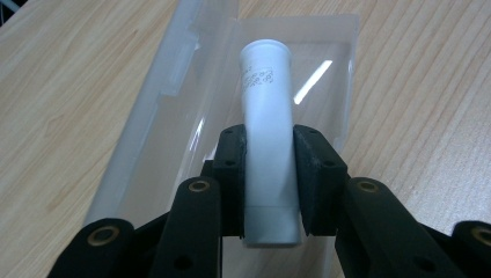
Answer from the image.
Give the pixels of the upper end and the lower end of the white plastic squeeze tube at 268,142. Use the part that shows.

264,39 and 272,246

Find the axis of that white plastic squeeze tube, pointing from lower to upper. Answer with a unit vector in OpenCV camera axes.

x=-0.01, y=-0.95, z=0.32

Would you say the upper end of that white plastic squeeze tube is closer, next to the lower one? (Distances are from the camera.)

no

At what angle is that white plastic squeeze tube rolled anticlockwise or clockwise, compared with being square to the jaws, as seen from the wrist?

0°

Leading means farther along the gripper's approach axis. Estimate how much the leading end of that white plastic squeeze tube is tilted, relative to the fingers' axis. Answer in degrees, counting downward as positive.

-54

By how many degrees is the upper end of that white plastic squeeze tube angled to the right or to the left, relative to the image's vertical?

2° left

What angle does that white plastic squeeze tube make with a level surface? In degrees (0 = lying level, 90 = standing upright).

4°

